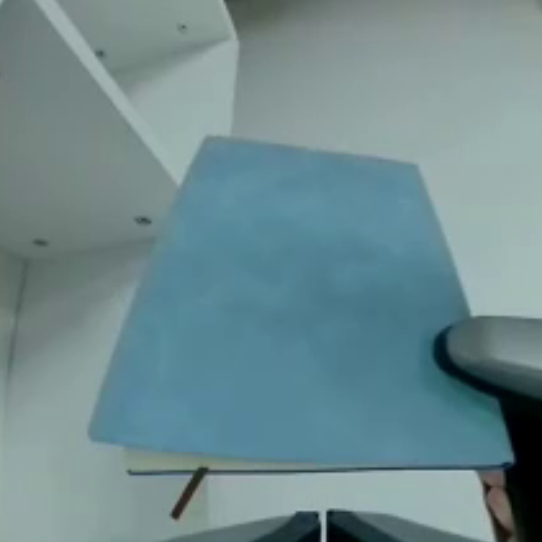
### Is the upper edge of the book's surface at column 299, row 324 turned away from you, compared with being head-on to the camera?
Yes

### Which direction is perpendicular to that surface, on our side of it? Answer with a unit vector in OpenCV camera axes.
x=0.05, y=-0.72, z=-0.69

